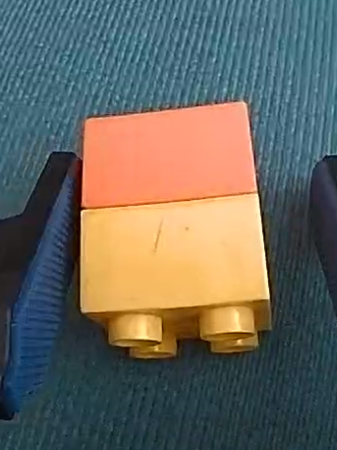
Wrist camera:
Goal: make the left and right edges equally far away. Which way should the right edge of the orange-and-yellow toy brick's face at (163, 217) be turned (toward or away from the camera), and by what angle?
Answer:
Turn it away from the camera by 10°
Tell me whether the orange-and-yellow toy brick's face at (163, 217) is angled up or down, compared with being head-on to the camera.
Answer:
Up
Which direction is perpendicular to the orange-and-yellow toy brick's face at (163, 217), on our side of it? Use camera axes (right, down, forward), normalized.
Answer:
[-0.15, -0.28, -0.95]
